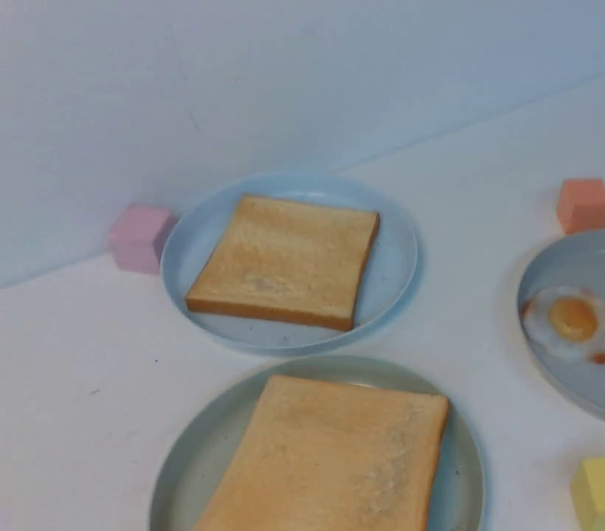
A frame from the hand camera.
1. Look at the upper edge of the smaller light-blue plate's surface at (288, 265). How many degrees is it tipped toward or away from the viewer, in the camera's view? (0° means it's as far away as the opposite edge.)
Away from the viewer by 43°.
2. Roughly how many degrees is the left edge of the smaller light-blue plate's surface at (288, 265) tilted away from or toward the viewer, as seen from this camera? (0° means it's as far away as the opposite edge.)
Away from the viewer by 4°.
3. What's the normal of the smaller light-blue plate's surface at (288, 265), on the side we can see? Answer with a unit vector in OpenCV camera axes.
(-0.04, -0.68, -0.73)
